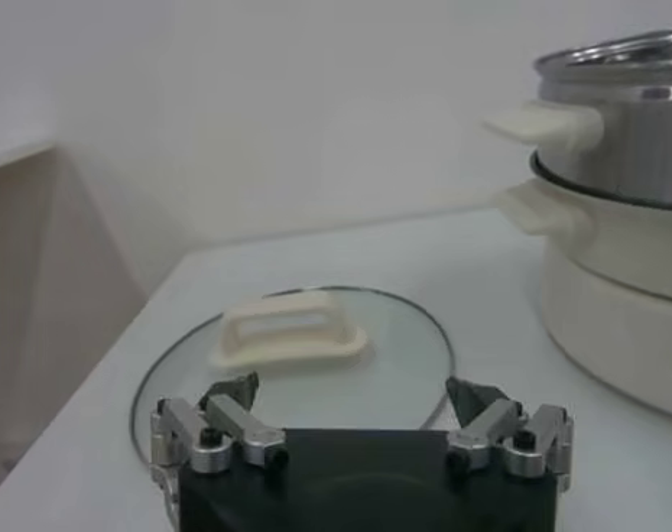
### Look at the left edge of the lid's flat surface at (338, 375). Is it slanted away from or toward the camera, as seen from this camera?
away

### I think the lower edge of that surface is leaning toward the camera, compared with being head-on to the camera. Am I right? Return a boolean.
true

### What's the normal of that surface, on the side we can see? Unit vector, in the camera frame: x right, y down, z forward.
x=-0.17, y=-0.88, z=-0.44

